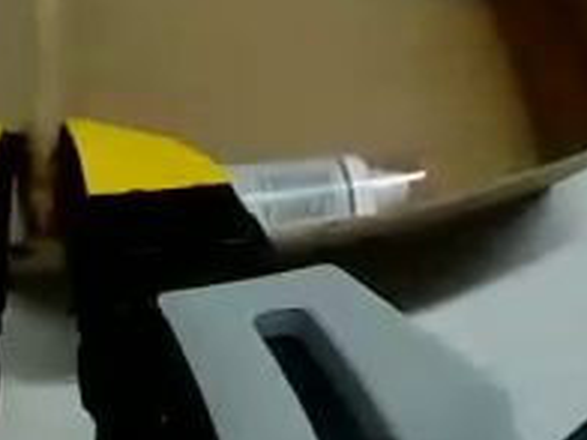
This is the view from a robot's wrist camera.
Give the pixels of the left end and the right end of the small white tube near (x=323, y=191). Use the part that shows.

(x=223, y=193) and (x=423, y=184)

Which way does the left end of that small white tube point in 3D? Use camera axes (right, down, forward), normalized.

[-0.78, 0.00, -0.62]

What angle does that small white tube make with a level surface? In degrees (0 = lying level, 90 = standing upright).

4 degrees

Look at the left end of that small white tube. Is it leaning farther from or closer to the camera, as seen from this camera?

closer to the camera

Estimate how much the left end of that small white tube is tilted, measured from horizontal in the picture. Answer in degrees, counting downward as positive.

2

